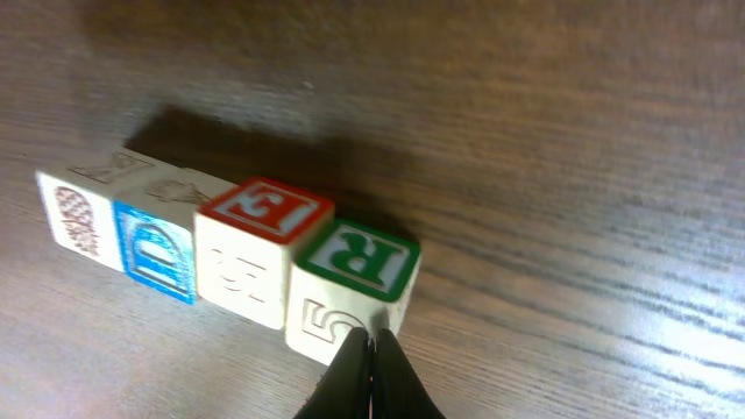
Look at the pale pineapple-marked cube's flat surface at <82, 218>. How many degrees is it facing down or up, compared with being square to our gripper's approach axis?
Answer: 0 deg
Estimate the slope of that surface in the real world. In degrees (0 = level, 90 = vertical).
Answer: 1 deg
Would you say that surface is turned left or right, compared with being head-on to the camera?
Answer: left
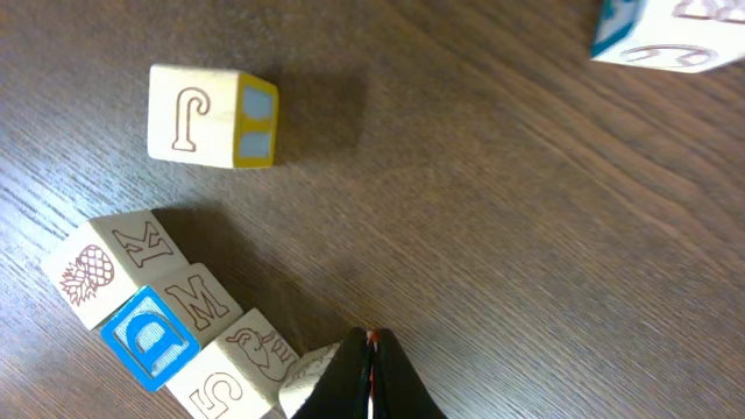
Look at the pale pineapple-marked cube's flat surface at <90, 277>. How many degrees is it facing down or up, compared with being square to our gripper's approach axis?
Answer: 20 deg up
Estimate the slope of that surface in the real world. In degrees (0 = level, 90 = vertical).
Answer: 4 deg
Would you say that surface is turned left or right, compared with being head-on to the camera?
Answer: left
